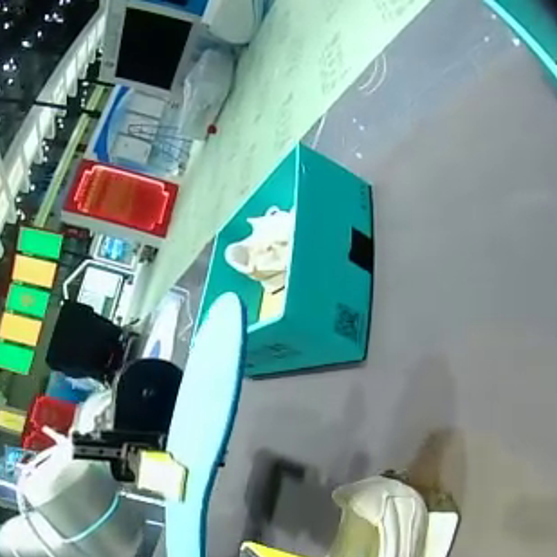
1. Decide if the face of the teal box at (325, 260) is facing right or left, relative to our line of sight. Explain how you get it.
Normal (right, down, forward): (0.52, -0.31, -0.80)
Result: right
